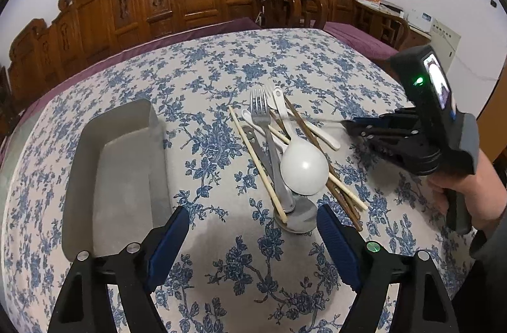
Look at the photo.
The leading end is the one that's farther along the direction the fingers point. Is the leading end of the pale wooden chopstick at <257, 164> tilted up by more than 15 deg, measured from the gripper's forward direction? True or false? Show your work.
Ends: upper <228, 106>; lower <287, 223>
Axis, lower to upper (right, down, forward): (-0.36, -0.75, 0.56)
Fingers: (-0.01, -0.31, 0.95)
Result: True
